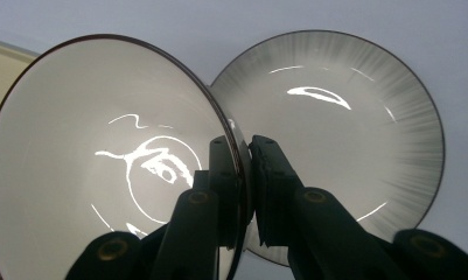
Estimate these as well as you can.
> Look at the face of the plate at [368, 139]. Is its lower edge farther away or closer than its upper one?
Farther away
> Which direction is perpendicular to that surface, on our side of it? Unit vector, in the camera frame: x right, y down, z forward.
(-0.39, 0.17, -0.90)
